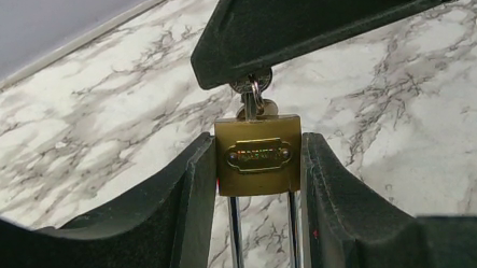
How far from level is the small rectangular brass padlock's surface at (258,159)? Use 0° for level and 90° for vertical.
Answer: 52 degrees
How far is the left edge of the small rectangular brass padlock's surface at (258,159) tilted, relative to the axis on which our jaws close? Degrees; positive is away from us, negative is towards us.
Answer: -3
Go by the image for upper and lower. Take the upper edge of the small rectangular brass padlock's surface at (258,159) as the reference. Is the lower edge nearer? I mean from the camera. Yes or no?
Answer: no
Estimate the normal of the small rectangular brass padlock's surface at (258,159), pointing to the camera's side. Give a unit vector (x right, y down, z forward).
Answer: (-0.04, 0.12, -0.99)
